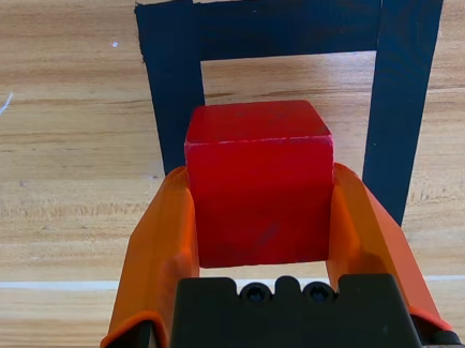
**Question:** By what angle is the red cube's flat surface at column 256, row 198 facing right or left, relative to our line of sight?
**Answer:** 3 degrees right.

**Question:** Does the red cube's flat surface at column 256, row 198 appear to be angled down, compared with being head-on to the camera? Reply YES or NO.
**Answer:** YES

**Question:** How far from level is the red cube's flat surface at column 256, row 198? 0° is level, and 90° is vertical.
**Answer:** 7 degrees.

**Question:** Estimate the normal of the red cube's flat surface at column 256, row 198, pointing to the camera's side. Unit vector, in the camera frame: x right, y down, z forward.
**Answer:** [0.00, 0.43, -0.90]

